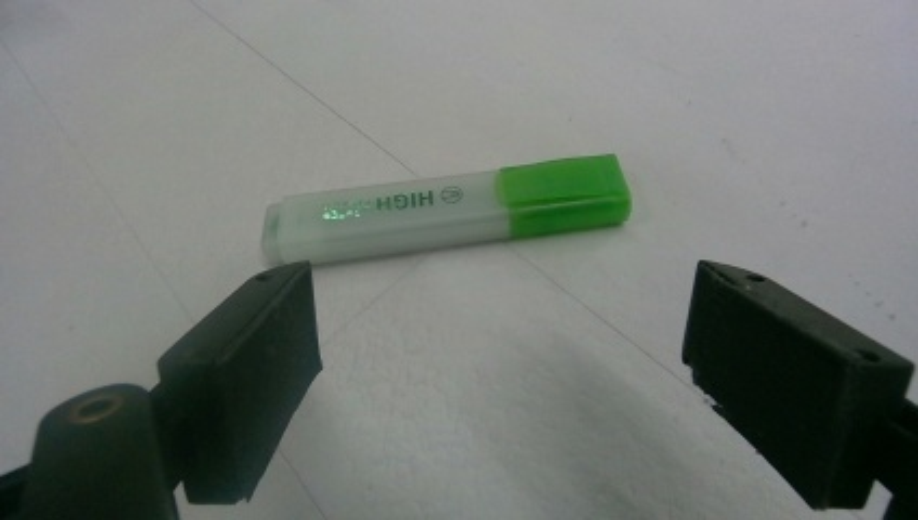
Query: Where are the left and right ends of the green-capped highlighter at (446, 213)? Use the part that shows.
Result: (261, 239) and (629, 187)
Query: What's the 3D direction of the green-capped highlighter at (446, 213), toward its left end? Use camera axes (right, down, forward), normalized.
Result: [-0.99, 0.14, 0.01]
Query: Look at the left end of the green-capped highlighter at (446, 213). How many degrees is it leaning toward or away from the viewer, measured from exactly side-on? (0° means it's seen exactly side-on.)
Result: 1° away
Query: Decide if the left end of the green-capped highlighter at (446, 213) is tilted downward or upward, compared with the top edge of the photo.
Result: Down
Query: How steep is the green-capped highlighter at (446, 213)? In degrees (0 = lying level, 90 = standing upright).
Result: 1°
